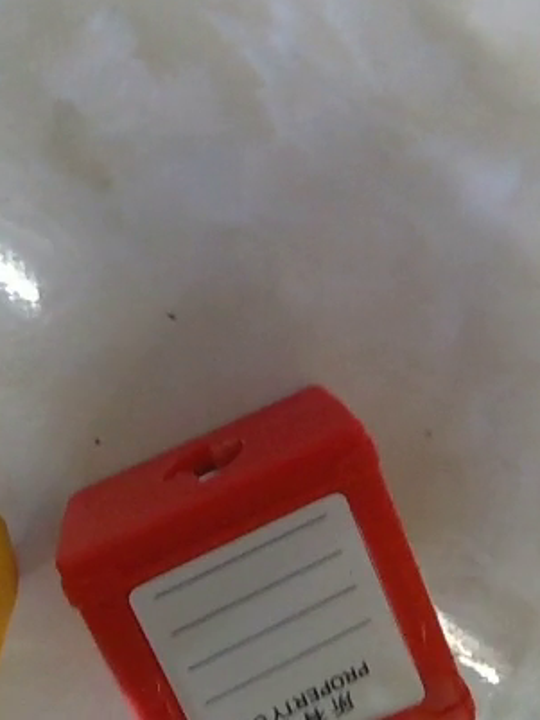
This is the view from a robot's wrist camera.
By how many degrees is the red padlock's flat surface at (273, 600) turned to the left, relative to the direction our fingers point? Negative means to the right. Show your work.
Normal (right, down, forward): (0.18, 0.20, -0.96)
Fingers: (0.02, -0.52, 0.85)
Result: -12
